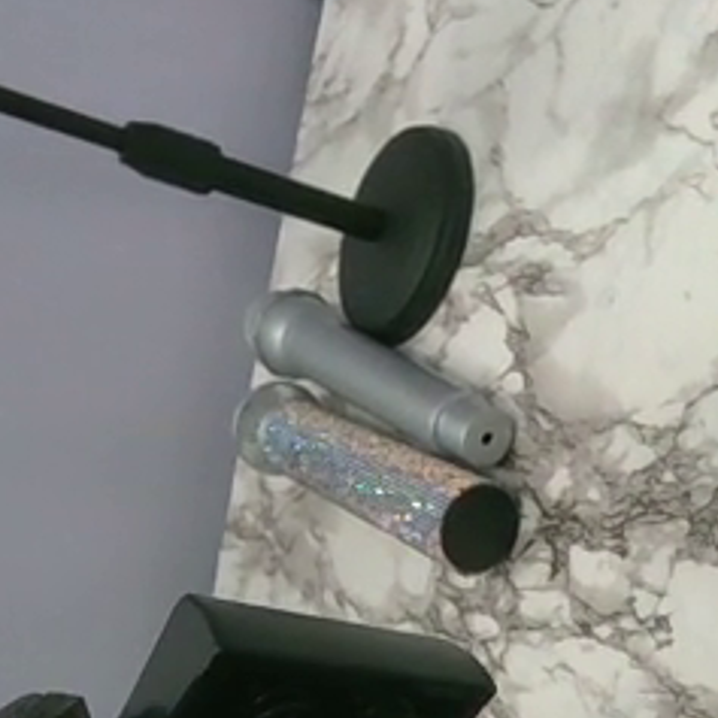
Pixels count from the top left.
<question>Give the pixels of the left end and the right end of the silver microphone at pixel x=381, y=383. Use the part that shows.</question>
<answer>x=251, y=307 and x=506, y=458</answer>
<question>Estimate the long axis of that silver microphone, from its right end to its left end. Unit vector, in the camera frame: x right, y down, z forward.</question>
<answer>(-0.45, -0.25, 0.86)</answer>
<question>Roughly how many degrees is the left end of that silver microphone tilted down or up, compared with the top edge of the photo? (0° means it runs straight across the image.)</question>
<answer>31° up</answer>
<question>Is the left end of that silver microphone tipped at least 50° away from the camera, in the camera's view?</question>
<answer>yes</answer>
